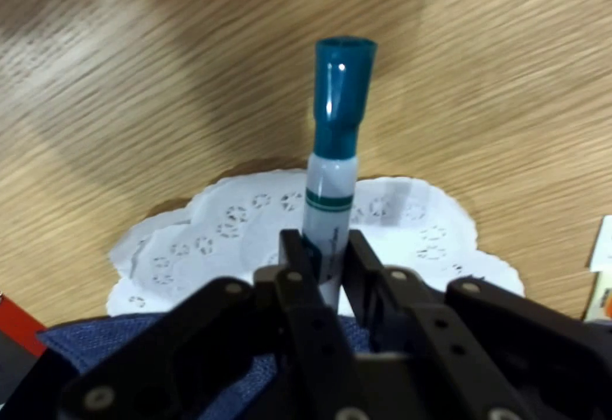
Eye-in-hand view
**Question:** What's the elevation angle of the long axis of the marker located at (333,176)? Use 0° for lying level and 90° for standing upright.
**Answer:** 7 deg

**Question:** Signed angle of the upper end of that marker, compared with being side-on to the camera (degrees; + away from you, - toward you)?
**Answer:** -28

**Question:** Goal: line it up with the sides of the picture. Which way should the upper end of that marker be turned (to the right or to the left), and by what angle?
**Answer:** turn it 6 deg to the left

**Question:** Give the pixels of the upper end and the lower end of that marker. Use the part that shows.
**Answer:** (347,37) and (319,307)

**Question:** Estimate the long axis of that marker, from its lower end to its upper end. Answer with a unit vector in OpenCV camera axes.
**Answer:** x=0.06, y=-0.86, z=-0.51

